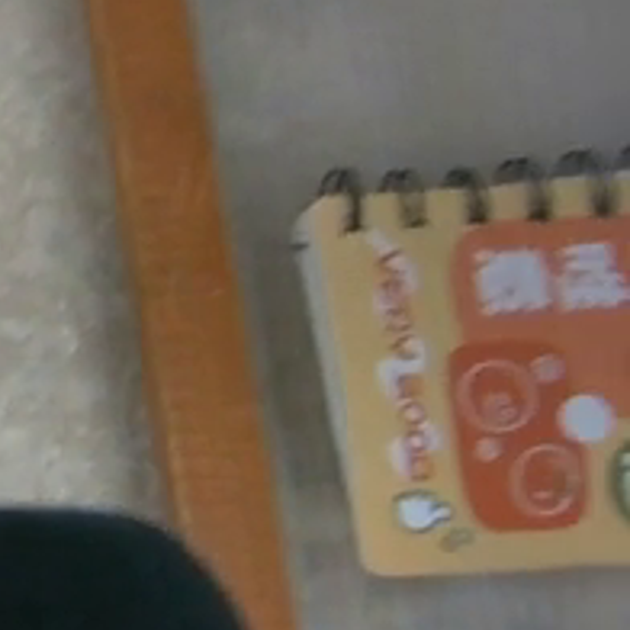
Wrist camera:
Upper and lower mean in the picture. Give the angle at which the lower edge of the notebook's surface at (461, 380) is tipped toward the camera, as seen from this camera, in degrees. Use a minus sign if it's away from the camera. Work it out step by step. Normal (right, down, forward): (0.51, 0.00, -0.86)
Result: -2
